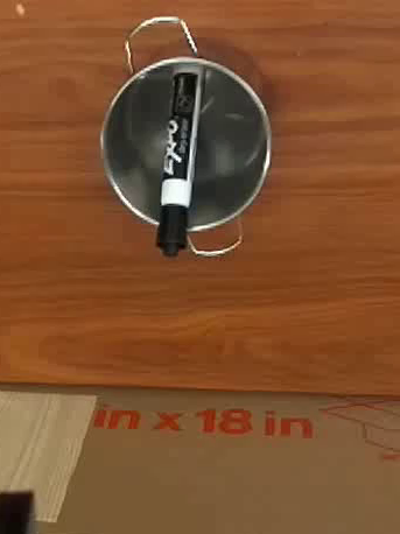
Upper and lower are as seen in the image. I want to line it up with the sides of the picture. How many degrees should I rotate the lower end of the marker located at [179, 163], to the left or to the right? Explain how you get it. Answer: Ends: lower [170, 256]; upper [189, 65]
Result: Turn it to the right by 6 deg.
